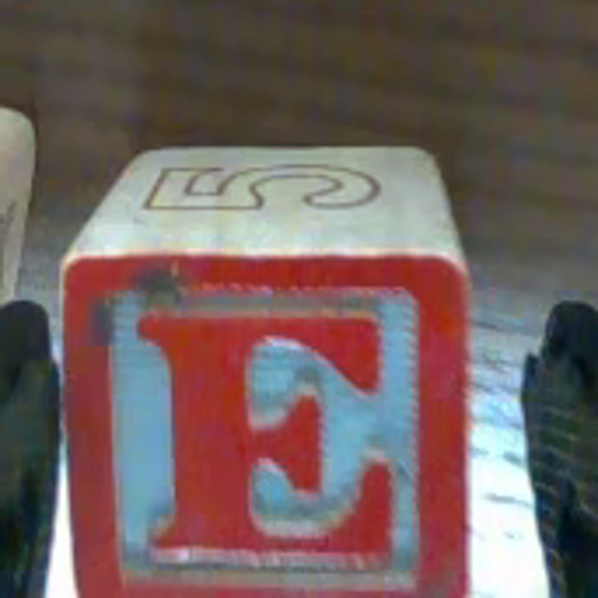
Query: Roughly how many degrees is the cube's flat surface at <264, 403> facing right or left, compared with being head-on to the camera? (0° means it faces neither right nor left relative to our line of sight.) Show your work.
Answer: Normal (right, down, forward): [-0.02, 0.35, -0.94]
Result: Left by 3°.
